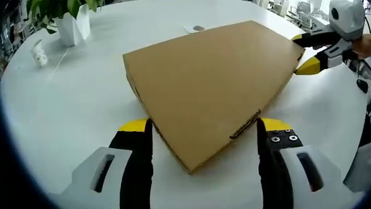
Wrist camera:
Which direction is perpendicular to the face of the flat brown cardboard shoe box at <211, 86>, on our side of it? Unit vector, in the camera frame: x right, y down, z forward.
x=0.00, y=-0.53, z=-0.85
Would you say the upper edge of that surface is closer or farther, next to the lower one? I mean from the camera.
farther
